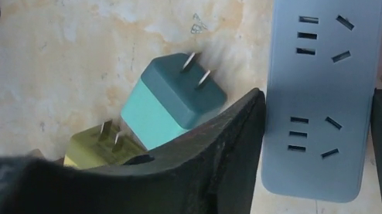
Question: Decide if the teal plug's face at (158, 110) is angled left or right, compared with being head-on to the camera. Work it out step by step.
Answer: Normal (right, down, forward): [-0.65, 0.28, -0.71]
Result: left

